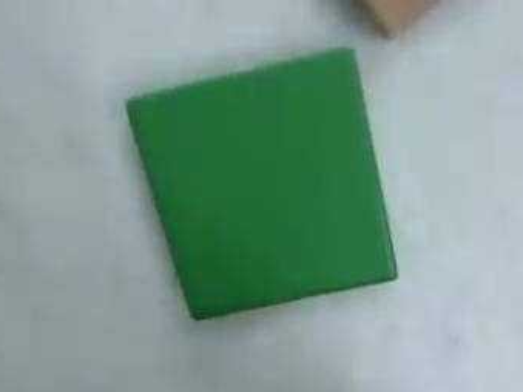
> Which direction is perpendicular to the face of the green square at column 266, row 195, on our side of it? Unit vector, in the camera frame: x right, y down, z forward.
x=-0.19, y=0.09, z=-0.98
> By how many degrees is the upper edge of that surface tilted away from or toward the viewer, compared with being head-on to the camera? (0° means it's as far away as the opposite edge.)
5 degrees toward
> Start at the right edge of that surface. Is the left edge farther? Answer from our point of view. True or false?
true
